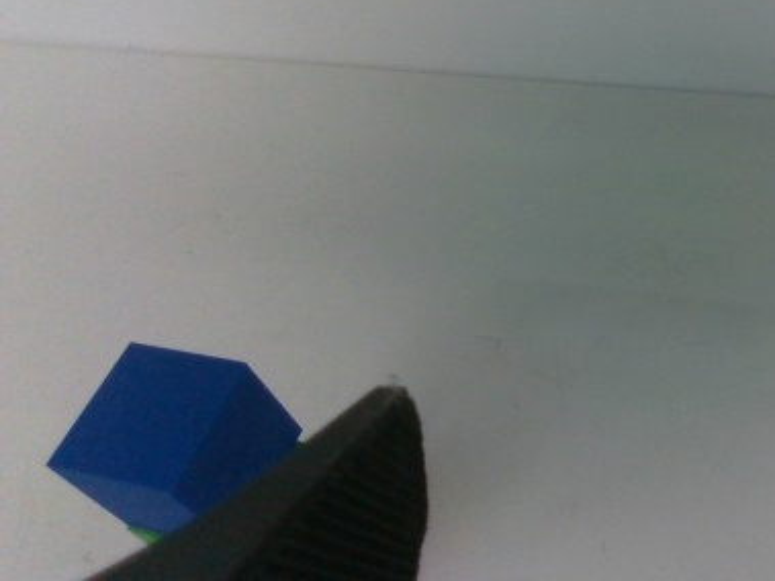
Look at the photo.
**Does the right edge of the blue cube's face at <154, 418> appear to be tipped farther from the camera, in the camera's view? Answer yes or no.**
No.

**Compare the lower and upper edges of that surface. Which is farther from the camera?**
Upper.

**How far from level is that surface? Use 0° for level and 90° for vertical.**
4 degrees.

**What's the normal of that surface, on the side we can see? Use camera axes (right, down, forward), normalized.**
x=-0.28, y=-0.58, z=-0.77

